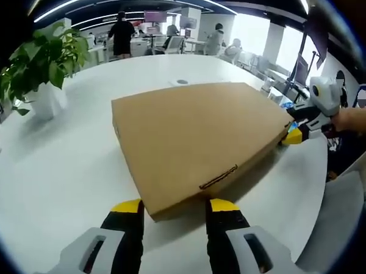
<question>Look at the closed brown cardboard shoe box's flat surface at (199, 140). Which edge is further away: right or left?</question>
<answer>right</answer>
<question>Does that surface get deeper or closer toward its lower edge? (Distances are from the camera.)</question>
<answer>closer</answer>
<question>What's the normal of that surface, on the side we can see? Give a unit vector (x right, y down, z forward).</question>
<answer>[0.12, -0.67, -0.73]</answer>
